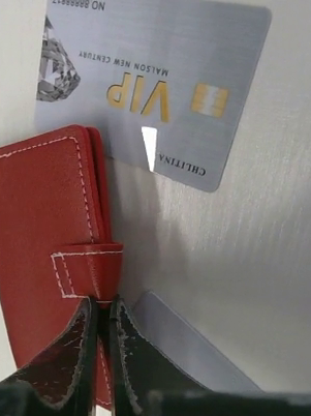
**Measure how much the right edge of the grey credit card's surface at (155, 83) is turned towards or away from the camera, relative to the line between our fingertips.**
Towards by 36 degrees

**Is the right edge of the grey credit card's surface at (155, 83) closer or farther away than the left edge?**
Closer

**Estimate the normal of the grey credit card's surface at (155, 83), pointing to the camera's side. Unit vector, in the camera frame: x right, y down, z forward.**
(-0.51, 0.16, -0.85)

